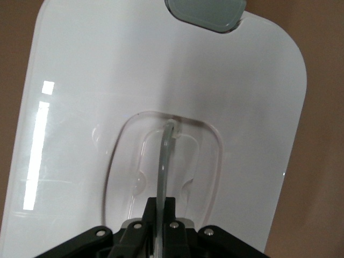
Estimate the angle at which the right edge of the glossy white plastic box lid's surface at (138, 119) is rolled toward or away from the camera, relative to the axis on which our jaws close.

Away by 10 deg.

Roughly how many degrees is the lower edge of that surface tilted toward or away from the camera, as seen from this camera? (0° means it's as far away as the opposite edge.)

Away by 4 deg.

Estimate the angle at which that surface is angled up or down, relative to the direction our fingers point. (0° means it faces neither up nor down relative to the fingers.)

Down by 2 deg.

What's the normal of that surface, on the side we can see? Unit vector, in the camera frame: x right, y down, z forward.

(0.17, 0.11, -0.98)

